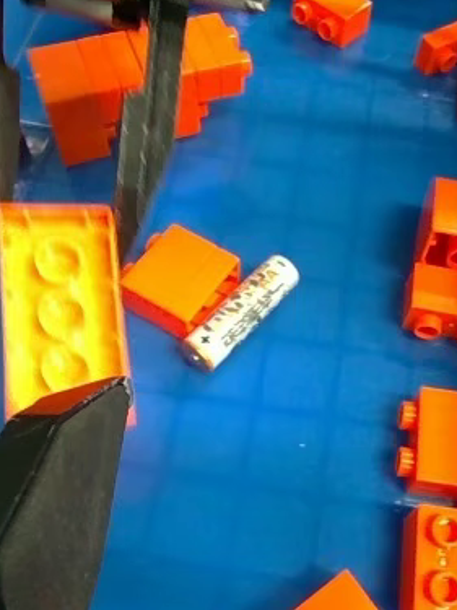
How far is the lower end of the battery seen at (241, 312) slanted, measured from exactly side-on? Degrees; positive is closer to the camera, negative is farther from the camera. 23
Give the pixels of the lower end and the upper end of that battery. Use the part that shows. (192, 363) and (289, 262)
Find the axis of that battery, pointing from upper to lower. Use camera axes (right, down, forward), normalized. (-0.65, 0.66, -0.38)
